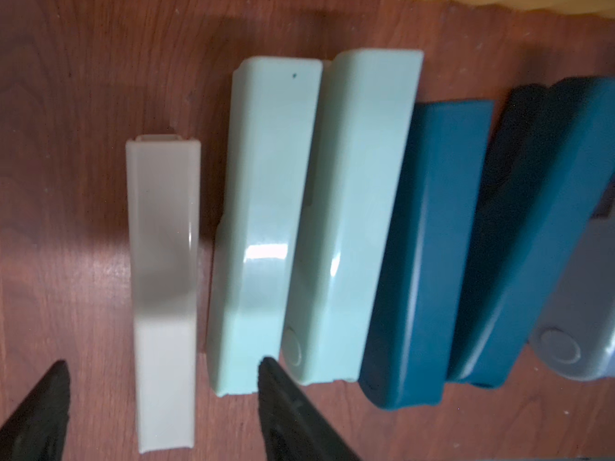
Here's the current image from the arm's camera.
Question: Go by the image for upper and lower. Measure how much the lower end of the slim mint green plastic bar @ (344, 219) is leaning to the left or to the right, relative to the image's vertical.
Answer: 9° left

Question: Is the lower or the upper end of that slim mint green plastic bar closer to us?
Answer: upper

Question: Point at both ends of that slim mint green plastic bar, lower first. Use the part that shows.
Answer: (315, 390) and (371, 49)

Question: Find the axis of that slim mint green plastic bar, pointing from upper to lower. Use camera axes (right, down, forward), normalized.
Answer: [-0.15, 0.93, 0.33]

